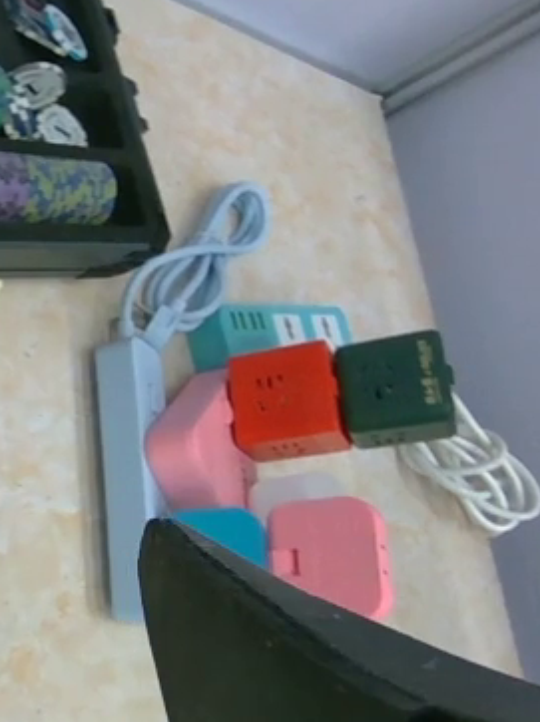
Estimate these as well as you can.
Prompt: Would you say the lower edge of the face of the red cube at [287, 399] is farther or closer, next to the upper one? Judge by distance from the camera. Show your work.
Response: Normal (right, down, forward): (-0.24, -0.40, -0.88)
Result: Closer.

